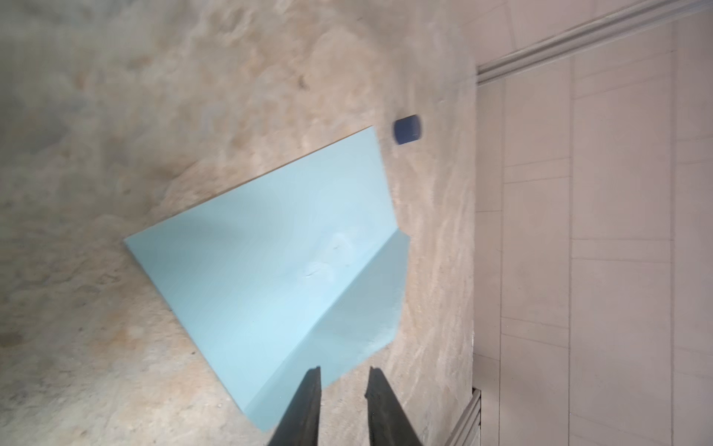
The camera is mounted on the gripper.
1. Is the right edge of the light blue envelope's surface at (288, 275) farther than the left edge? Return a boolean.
True
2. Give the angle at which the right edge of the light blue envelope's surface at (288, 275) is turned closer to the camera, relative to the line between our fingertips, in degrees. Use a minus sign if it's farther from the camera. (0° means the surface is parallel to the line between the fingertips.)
-48
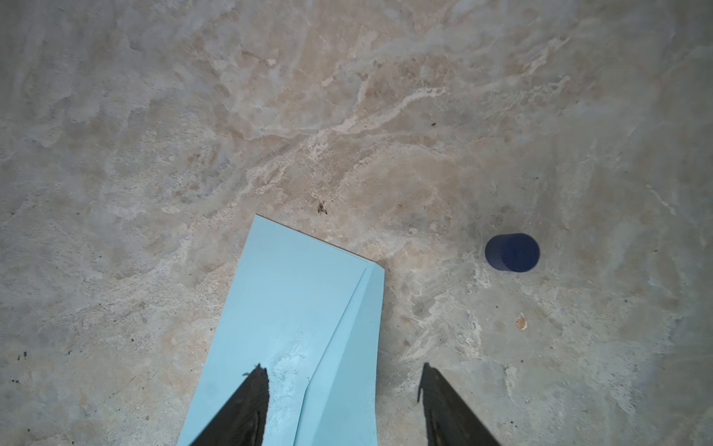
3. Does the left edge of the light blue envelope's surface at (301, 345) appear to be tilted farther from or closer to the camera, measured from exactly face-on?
Farther
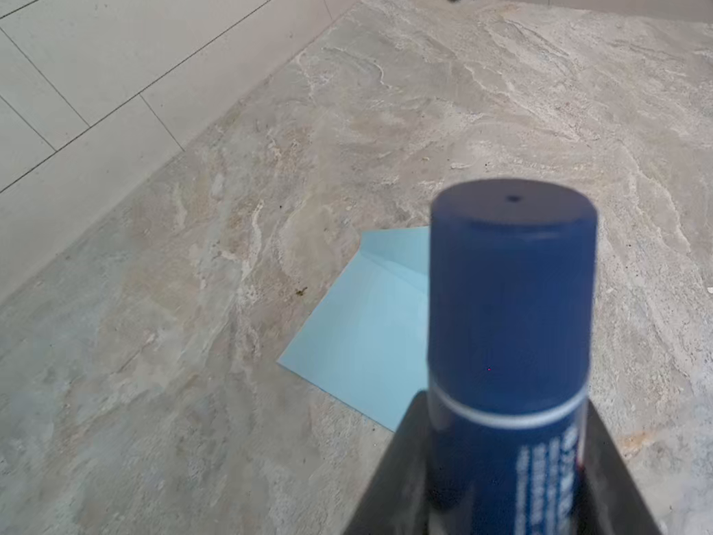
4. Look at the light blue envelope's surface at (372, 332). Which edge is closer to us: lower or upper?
Lower
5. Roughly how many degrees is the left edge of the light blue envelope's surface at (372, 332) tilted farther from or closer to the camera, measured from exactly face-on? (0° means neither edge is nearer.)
Farther by 20°
